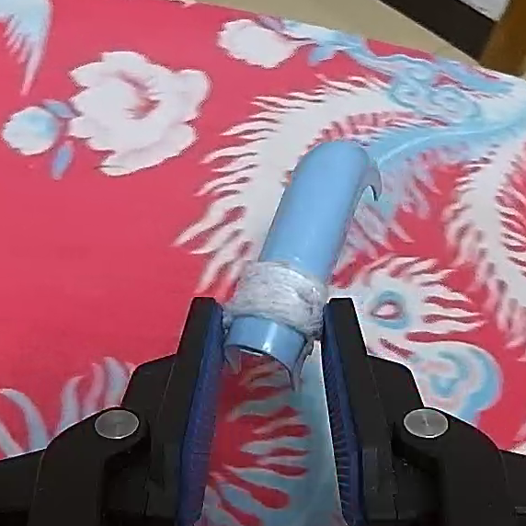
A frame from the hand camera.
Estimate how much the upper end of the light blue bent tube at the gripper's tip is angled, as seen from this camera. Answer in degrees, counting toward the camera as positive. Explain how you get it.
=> Ends: upper column 345, row 139; lower column 253, row 366
Axis, lower to upper (right, down, forward): x=0.36, y=-0.82, z=0.45
Result: -31
